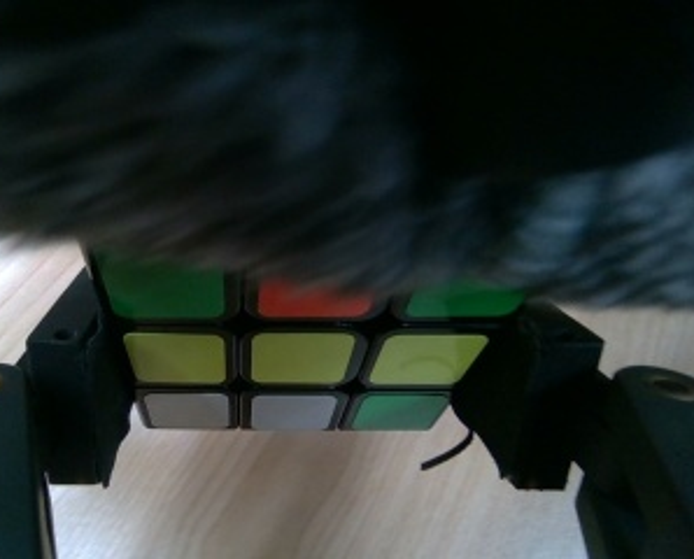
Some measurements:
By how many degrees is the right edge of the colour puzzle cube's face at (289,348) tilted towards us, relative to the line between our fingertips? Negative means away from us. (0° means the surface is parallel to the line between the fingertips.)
1
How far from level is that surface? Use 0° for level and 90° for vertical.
79 degrees
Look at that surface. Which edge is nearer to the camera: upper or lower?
the upper edge
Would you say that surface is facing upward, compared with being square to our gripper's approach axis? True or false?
false
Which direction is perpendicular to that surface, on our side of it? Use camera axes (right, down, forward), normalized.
x=0.14, y=0.70, z=-0.70
